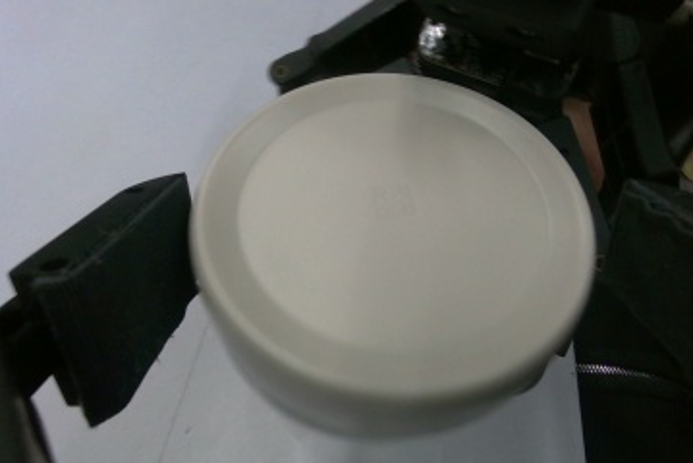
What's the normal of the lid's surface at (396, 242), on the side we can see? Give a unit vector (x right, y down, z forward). (-0.02, -0.52, -0.85)
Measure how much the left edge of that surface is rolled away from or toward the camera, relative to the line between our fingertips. toward by 3 deg
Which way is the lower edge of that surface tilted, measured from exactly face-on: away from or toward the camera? toward
